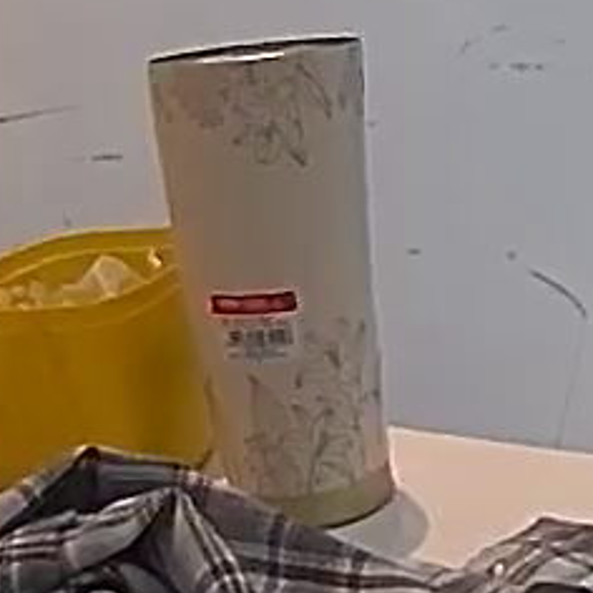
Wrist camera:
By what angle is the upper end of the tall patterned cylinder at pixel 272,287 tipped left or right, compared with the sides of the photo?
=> 6° left
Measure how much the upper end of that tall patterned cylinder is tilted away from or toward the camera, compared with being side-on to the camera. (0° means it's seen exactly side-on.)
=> 13° toward the camera
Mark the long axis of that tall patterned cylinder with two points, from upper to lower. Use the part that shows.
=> 253,40 and 308,532
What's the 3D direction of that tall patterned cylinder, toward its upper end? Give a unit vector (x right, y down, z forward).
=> [-0.10, -0.97, -0.23]
